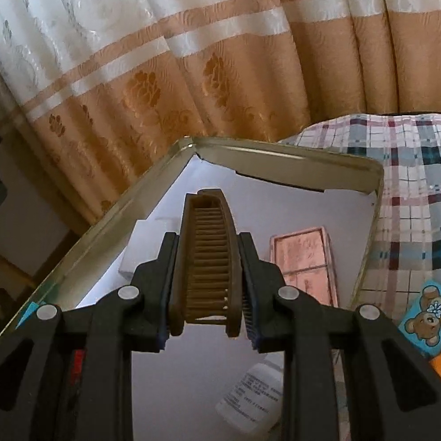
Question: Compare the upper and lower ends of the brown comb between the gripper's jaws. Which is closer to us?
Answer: lower

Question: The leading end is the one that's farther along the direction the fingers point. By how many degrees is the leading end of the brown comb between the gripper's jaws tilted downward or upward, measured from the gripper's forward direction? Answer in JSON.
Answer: {"direction": "up", "degrees": 16}

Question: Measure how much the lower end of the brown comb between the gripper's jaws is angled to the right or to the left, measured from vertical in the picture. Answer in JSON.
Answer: {"direction": "left", "degrees": 1}

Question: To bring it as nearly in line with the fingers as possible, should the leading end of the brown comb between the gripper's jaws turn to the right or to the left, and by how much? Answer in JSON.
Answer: {"turn": "left", "degrees": 1}

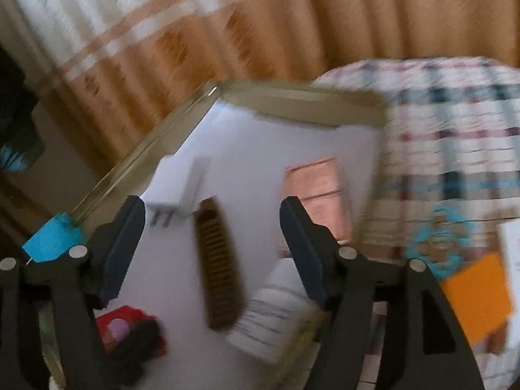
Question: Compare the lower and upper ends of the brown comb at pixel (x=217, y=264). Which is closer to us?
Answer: lower

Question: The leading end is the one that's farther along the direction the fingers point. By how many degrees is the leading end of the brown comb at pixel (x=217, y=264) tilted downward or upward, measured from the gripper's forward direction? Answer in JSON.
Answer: {"direction": "up", "degrees": 20}

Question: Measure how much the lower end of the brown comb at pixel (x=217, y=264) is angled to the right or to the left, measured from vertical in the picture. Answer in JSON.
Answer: {"direction": "right", "degrees": 10}

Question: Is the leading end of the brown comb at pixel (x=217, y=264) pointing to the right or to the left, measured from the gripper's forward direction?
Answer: left

